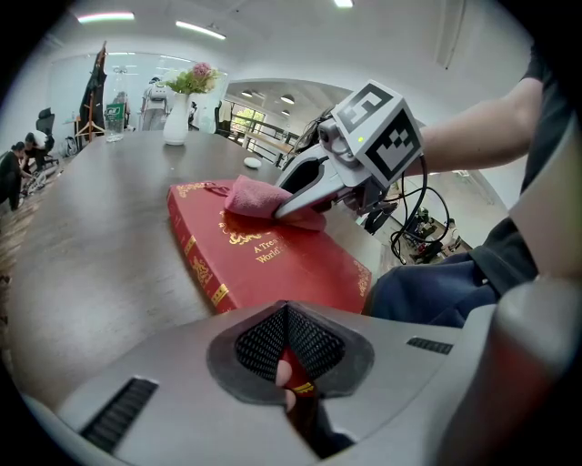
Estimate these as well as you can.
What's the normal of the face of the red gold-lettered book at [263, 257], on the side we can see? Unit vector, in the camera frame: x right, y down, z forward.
[0.39, -0.72, -0.58]
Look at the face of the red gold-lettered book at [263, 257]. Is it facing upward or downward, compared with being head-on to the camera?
Upward.
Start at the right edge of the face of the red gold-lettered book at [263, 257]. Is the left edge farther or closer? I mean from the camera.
Closer.
